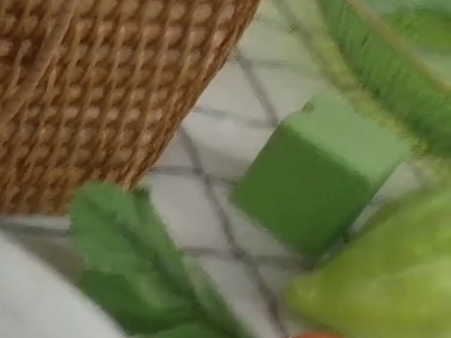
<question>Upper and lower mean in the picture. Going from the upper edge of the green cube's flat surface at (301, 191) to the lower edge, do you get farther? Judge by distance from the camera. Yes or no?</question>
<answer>yes</answer>
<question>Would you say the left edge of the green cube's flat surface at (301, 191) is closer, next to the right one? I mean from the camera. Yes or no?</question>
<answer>no</answer>
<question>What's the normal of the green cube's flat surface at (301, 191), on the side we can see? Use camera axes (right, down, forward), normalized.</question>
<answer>[-0.34, 0.26, -0.90]</answer>
